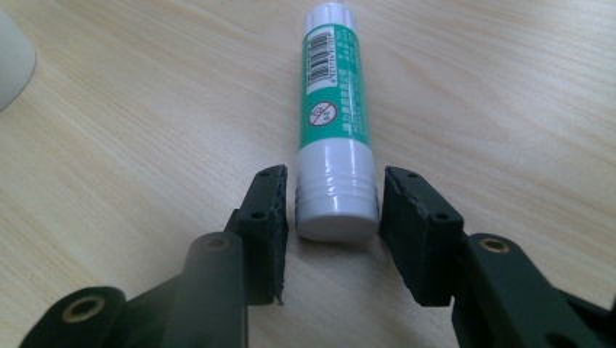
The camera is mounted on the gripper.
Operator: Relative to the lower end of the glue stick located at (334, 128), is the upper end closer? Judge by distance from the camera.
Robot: No.
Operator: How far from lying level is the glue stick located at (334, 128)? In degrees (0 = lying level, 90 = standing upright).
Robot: 1°.
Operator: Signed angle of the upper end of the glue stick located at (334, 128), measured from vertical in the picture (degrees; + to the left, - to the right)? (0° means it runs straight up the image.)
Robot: 2
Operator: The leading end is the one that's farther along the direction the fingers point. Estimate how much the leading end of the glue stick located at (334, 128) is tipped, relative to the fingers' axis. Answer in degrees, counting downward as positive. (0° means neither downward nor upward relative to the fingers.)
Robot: -45
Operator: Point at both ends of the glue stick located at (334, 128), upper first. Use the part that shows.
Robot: (329, 3) and (339, 241)
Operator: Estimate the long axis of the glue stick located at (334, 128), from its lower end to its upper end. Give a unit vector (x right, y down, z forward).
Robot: (0.00, -0.89, 0.46)
